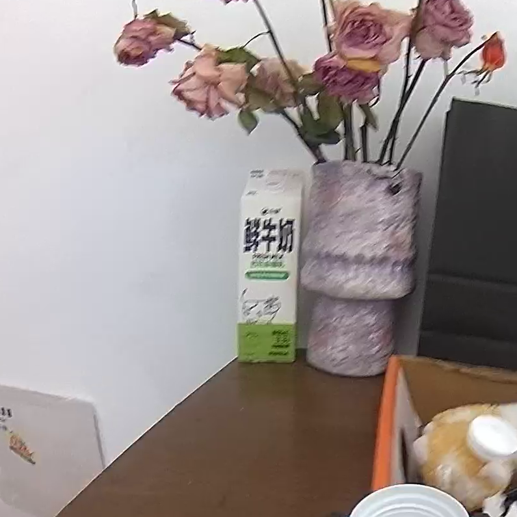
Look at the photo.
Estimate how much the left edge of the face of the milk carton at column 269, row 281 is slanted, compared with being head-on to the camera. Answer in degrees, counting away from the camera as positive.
7
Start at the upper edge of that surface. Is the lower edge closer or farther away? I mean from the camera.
Farther away
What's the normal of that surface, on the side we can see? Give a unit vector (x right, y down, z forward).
[-0.15, 0.10, -0.98]
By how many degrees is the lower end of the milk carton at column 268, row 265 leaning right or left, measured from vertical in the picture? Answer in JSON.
{"direction": "left", "degrees": 2}
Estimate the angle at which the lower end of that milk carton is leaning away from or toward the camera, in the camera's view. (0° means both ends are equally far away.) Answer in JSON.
{"direction": "away", "degrees": 6}
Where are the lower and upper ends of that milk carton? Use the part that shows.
column 267, row 361 and column 273, row 169
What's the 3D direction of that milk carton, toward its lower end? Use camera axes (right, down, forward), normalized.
[-0.01, 1.00, 0.09]
